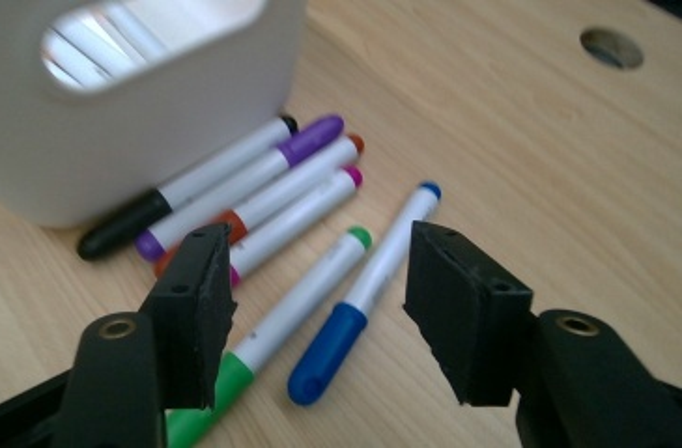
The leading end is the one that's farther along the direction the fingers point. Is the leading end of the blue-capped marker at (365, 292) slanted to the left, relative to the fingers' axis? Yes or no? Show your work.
Ends: upper (432, 183); lower (295, 403)
Axis, lower to upper (right, down, forward): (0.50, -0.69, 0.53)
Fingers: (-0.13, -0.31, 0.94)
Result: No

